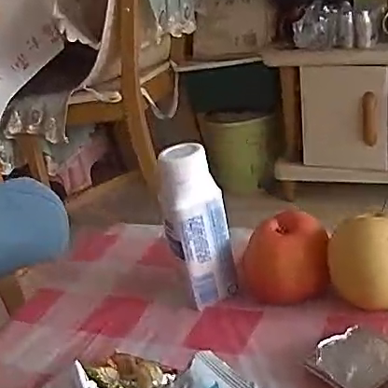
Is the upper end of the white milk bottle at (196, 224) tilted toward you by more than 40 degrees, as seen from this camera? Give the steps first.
Ends: upper (177, 145); lower (218, 303)
Axis, lower to upper (right, down, forward): x=-0.24, y=-0.92, z=-0.31
Result: No

